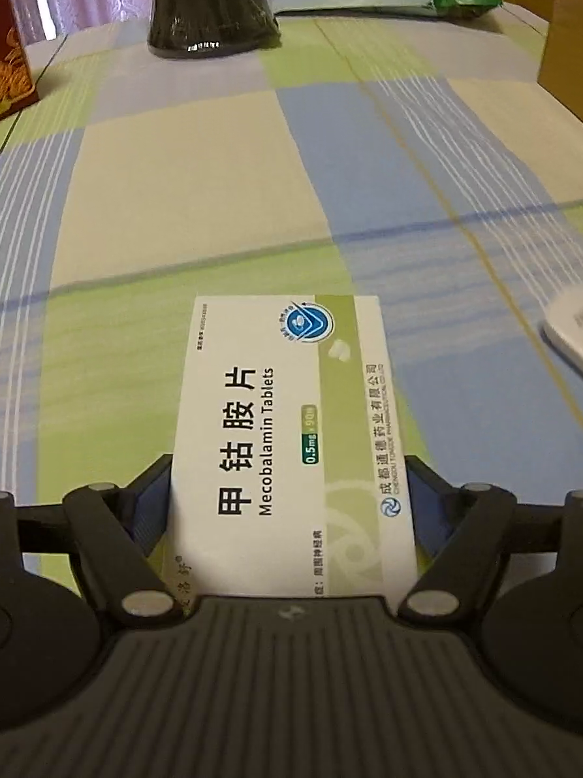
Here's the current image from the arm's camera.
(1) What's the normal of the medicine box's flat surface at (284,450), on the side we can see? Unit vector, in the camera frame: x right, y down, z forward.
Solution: (-0.01, -0.52, -0.85)
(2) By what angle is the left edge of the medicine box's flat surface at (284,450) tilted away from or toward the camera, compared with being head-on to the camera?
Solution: Away by 1°
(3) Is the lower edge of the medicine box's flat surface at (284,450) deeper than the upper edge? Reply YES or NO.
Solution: NO
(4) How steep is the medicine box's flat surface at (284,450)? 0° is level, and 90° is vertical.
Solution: 2°
